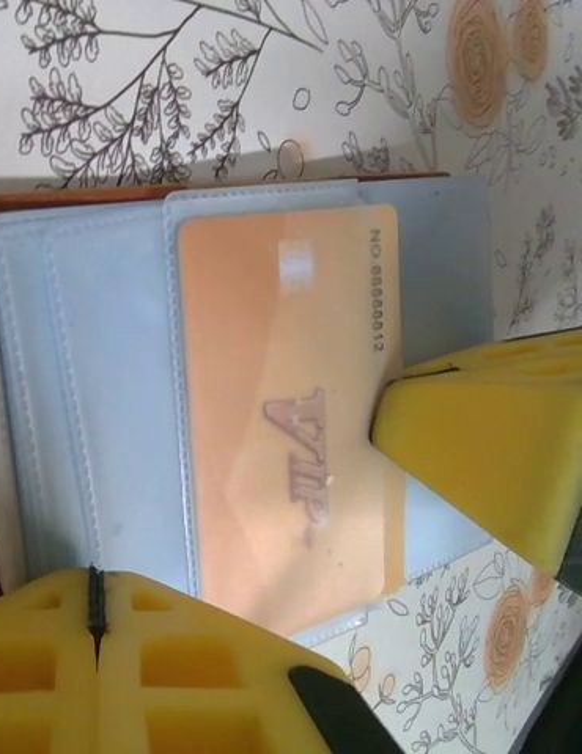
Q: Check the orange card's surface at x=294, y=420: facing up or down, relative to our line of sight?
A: down
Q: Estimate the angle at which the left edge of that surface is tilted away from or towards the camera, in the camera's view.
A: towards the camera by 50°
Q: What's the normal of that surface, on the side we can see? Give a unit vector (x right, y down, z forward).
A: (0.75, 0.12, -0.65)
